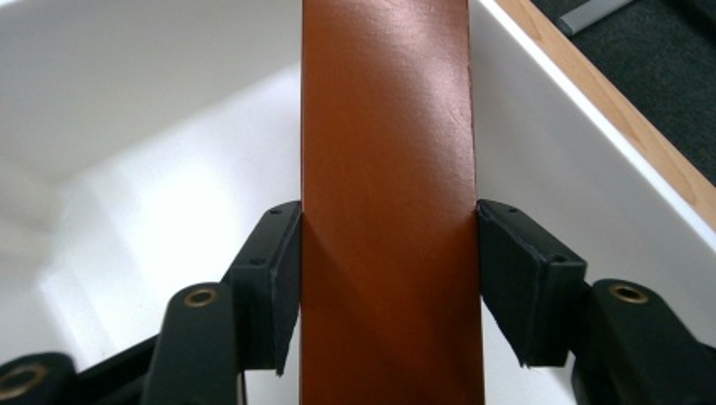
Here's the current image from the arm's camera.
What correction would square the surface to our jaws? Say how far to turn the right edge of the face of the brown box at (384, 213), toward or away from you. Turn it 1° toward me.
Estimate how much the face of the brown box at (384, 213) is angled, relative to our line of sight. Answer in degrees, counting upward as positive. 5
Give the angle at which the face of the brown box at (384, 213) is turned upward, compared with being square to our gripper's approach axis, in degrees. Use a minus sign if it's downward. 24
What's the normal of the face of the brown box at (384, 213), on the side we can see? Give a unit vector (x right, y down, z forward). [0.02, -0.11, -0.99]
